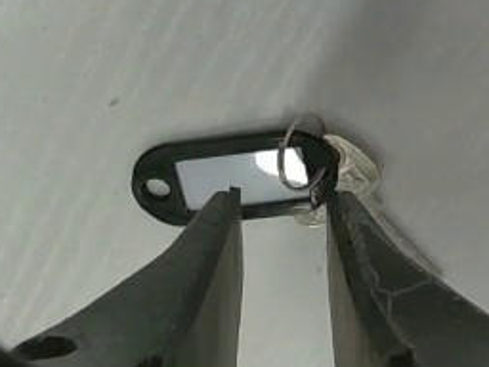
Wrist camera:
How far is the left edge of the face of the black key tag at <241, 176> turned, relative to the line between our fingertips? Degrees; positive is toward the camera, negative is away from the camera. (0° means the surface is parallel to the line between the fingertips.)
0
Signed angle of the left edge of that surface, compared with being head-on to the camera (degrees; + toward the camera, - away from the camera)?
-4
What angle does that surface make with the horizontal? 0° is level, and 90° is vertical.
3 degrees
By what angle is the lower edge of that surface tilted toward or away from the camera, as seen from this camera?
34 degrees away
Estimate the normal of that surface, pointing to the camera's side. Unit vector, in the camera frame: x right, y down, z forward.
[-0.05, 0.57, -0.82]
